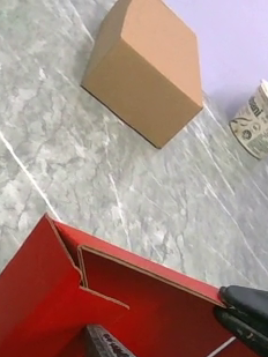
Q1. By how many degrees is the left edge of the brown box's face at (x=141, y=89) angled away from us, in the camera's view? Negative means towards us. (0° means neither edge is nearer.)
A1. 3

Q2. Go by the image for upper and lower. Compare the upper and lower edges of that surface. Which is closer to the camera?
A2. upper

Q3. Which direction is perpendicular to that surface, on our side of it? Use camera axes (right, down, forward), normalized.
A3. [-0.07, 0.57, -0.82]

